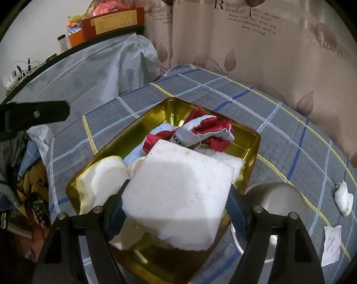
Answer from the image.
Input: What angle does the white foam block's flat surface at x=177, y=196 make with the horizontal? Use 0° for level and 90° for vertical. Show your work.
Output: Normal (right, down, forward): x=0.03, y=-0.65, z=-0.76
Up: x=-0.01, y=-0.65, z=-0.76
Result: 2 degrees
